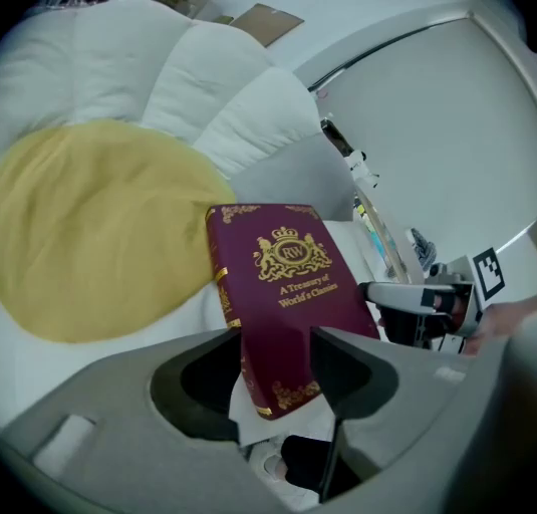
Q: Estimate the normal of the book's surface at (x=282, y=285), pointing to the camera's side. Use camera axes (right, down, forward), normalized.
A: (0.27, -0.50, -0.82)
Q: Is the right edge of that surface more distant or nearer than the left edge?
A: More distant
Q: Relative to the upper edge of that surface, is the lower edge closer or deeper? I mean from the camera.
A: Closer
